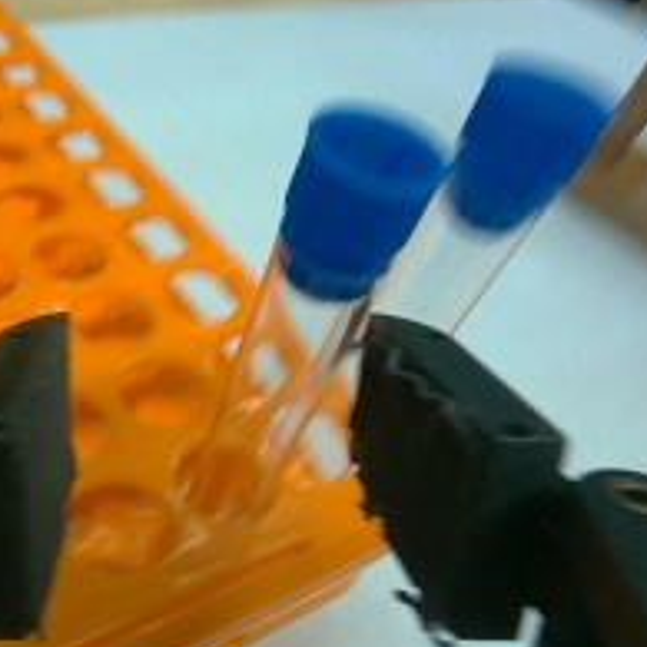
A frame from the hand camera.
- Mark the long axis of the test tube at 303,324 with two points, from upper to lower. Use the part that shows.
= 394,117 and 216,518
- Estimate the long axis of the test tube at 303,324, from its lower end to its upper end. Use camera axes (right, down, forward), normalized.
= (0.31, -0.67, -0.68)
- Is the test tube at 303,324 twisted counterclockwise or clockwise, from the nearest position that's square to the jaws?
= clockwise
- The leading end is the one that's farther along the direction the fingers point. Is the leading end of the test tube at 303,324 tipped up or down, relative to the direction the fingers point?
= down
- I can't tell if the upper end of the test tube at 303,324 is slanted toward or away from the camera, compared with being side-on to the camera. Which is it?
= toward
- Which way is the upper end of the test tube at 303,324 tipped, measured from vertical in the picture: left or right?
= right
